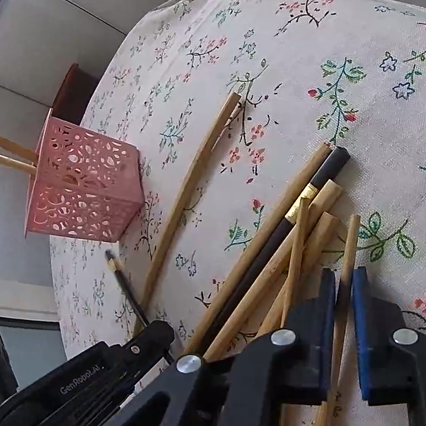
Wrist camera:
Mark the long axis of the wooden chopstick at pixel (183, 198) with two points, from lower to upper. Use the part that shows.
(142, 308) and (237, 94)

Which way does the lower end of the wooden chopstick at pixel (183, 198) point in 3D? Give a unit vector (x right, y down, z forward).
[-0.42, 0.86, 0.29]

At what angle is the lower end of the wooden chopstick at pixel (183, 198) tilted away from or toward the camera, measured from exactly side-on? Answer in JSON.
{"direction": "away", "degrees": 20}

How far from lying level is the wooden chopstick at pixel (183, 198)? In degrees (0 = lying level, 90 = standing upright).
1°

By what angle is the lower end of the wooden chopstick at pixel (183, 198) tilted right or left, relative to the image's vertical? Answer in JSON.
{"direction": "left", "degrees": 24}

